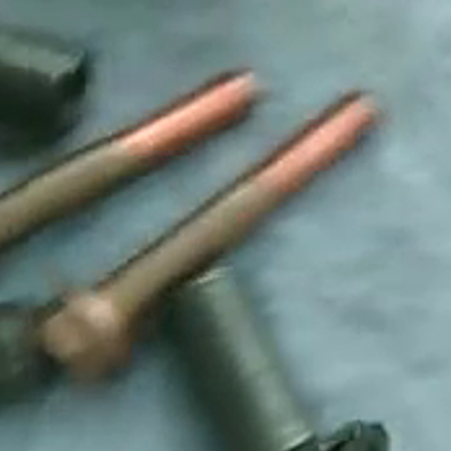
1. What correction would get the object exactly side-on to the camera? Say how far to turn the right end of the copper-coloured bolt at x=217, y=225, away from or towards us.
Turn it towards us by 10 degrees.
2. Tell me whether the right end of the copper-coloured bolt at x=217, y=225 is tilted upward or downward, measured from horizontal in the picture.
Up.
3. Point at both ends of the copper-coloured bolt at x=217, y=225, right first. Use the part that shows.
x=372, y=102 and x=52, y=356
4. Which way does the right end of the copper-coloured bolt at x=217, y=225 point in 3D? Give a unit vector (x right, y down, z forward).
[0.76, -0.62, 0.18]
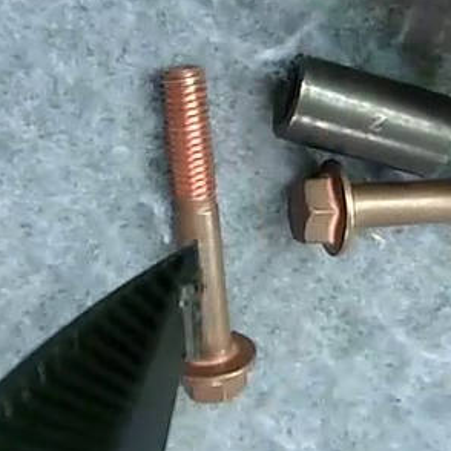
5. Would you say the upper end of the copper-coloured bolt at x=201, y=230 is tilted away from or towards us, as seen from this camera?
Towards.
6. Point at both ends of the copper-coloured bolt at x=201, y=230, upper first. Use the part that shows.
x=177, y=67 and x=226, y=401
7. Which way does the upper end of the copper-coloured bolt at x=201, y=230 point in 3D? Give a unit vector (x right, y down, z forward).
[-0.12, -0.90, -0.41]
